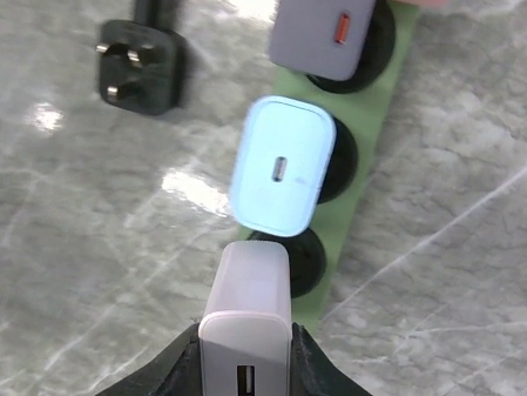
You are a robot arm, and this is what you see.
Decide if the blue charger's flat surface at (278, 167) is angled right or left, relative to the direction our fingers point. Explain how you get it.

Normal (right, down, forward): x=-0.18, y=0.18, z=-0.97
Fingers: x=0.01, y=-0.65, z=0.76
Result: left

